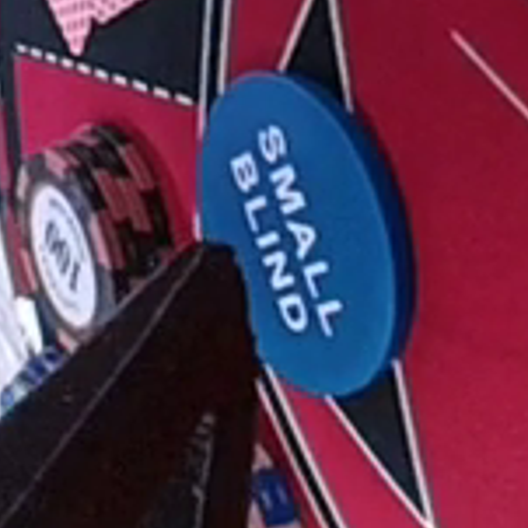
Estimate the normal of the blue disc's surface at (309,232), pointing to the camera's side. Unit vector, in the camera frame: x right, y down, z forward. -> x=-0.82, y=0.23, z=-0.53
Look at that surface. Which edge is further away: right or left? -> left
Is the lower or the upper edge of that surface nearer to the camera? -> upper
